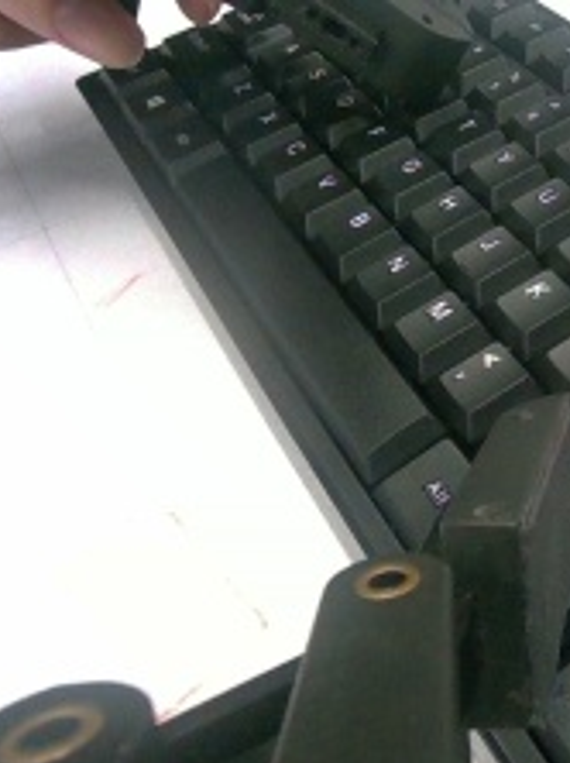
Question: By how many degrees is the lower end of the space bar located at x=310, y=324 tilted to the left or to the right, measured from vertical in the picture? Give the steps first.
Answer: Ends: lower x=406, y=462; upper x=199, y=166
Result: 35° right.

